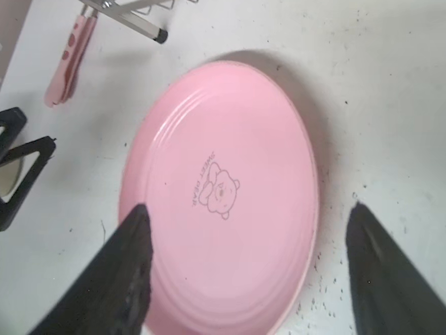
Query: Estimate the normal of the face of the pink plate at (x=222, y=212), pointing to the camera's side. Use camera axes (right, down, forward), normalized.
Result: (-0.61, -0.08, -0.79)
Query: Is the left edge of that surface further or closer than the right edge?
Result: further
